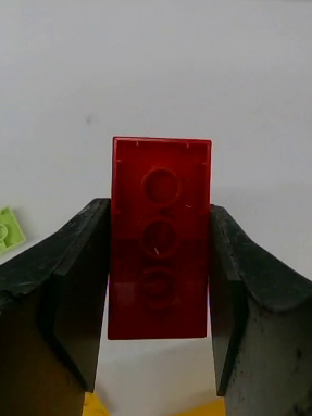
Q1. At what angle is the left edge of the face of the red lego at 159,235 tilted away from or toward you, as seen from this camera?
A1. 5° toward me

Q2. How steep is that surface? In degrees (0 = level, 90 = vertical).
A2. 15°

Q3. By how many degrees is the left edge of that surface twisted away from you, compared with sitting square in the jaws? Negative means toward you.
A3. -7

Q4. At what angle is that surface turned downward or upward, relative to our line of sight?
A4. 4° downward

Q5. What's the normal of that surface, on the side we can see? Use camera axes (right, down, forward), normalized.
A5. [0.08, 0.00, -1.00]

